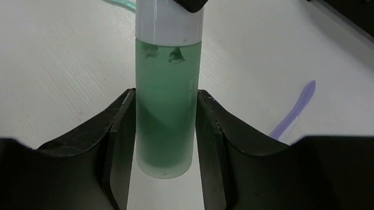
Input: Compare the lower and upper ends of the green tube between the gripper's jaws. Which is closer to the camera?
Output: upper
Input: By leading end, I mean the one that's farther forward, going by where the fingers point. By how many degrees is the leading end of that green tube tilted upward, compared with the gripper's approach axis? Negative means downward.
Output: 63
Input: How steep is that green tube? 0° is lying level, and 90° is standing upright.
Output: 40°
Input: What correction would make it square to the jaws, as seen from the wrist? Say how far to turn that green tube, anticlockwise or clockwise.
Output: turn it anticlockwise by 3°
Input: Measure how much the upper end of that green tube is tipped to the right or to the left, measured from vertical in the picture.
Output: right by 2°
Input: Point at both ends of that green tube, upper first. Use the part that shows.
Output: x=168, y=39 and x=163, y=178
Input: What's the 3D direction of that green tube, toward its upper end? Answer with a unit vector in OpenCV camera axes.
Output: [0.06, -0.85, -0.52]
